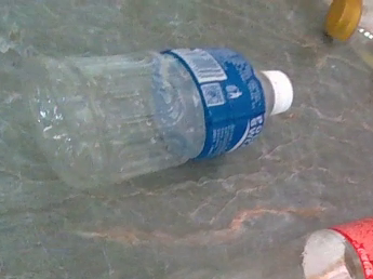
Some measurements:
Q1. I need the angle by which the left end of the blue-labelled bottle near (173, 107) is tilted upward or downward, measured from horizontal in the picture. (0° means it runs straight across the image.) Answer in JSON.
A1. {"direction": "down", "degrees": 9}

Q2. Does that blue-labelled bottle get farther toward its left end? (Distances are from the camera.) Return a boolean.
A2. False

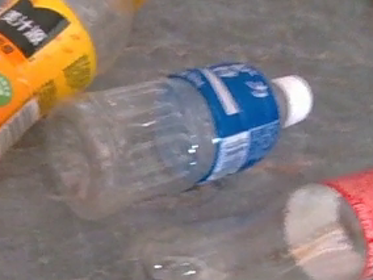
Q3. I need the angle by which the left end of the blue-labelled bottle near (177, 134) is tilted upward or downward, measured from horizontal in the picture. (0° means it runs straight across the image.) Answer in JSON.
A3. {"direction": "down", "degrees": 18}

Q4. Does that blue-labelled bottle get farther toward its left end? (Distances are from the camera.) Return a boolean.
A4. False

